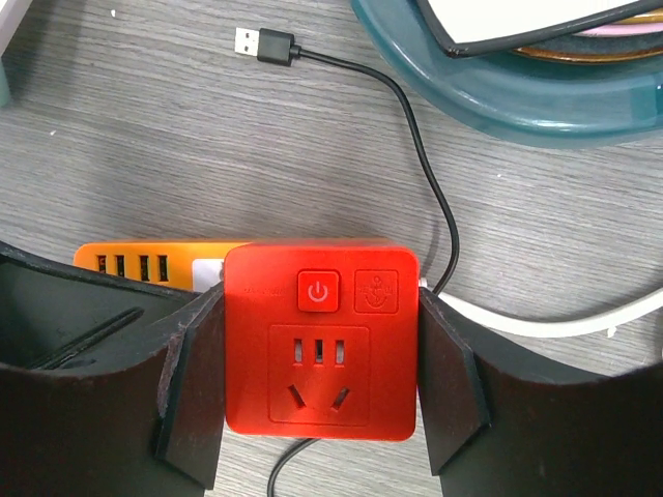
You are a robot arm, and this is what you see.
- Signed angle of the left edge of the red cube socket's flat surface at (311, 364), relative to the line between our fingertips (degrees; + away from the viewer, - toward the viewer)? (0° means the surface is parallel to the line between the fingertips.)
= 3
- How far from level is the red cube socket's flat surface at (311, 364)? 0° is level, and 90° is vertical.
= 8 degrees.
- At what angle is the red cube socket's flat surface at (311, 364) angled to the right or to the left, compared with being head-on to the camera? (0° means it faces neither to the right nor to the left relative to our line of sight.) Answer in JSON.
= {"direction": "left", "degrees": 6}
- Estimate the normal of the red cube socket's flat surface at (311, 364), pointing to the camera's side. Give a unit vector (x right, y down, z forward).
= (-0.06, -0.06, -1.00)
